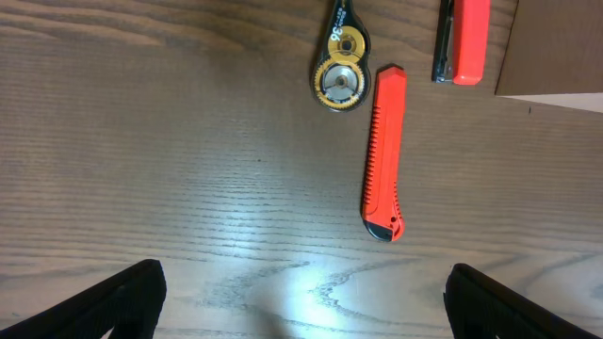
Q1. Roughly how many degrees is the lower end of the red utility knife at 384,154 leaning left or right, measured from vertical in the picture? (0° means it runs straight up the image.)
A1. left by 4°

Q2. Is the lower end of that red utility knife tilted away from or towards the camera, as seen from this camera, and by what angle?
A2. away from the camera by 6°

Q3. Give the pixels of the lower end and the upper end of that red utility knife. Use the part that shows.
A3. 377,240 and 391,66

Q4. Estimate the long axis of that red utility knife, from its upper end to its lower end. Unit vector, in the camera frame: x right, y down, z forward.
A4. [-0.04, 0.99, 0.15]

